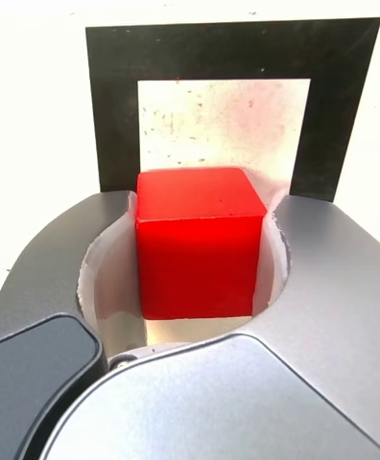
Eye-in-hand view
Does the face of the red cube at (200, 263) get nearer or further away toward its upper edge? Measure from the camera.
Nearer.
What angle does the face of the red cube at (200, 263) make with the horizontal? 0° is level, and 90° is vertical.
6°.
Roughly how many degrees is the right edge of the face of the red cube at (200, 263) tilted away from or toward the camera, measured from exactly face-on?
Away from the camera by 5°.
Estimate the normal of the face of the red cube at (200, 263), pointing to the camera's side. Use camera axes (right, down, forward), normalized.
[0.06, 0.46, -0.89]
